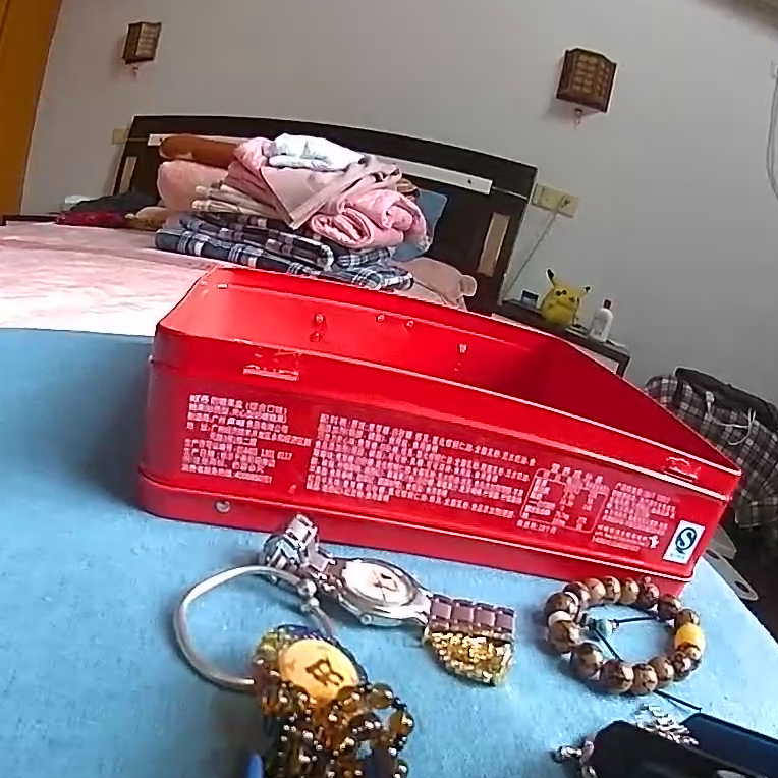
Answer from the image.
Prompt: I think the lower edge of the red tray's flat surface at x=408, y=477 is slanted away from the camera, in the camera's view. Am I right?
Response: yep

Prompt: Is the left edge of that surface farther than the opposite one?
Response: nope

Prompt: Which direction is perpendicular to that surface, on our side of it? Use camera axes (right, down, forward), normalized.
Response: (0.15, 0.28, -0.95)

